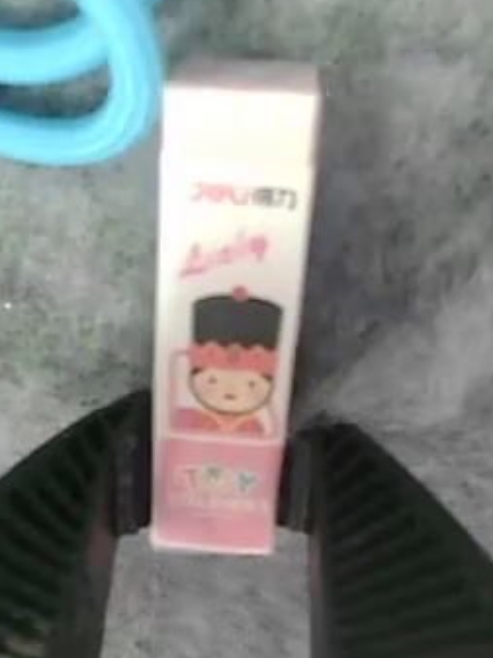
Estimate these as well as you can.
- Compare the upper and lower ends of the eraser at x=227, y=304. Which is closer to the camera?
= upper
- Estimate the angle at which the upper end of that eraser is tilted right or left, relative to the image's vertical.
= right by 4°
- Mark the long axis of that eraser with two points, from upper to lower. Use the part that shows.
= x=242, y=60 and x=211, y=551
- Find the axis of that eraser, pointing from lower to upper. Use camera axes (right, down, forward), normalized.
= [0.06, -0.81, -0.58]
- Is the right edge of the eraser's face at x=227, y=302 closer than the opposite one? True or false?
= true
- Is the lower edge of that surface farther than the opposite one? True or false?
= true
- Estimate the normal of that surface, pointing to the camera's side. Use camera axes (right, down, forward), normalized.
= [-0.16, 0.56, -0.81]
